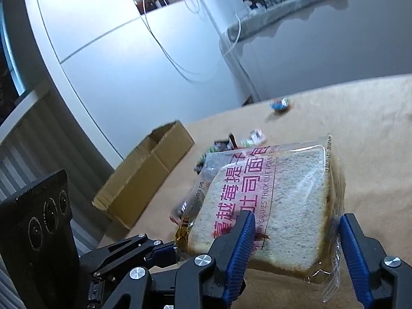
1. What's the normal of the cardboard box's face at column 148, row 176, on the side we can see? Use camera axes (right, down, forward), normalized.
x=0.66, y=-0.04, z=-0.75
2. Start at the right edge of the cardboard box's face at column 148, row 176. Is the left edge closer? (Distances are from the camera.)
Yes
